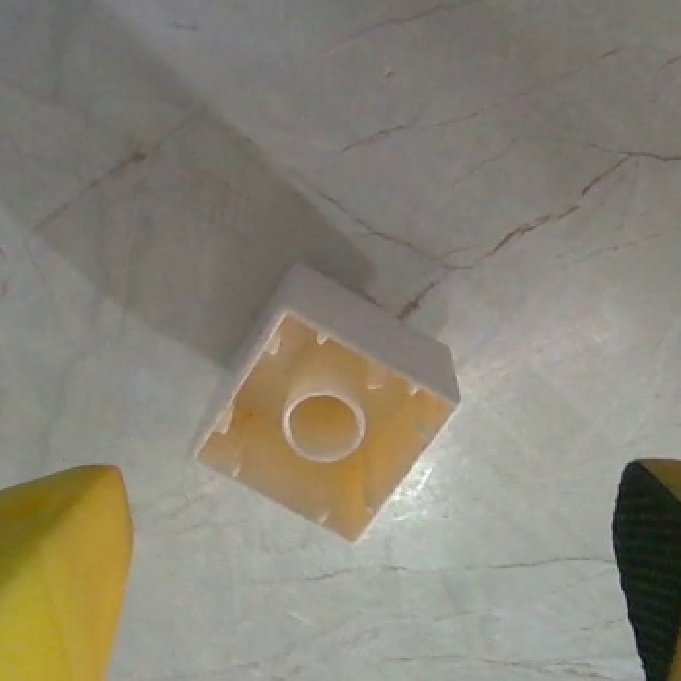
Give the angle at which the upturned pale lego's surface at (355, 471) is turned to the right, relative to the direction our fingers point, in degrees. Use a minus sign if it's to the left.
-2
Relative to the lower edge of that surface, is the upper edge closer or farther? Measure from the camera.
closer
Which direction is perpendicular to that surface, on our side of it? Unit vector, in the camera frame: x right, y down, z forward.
[-0.07, 0.42, -0.91]
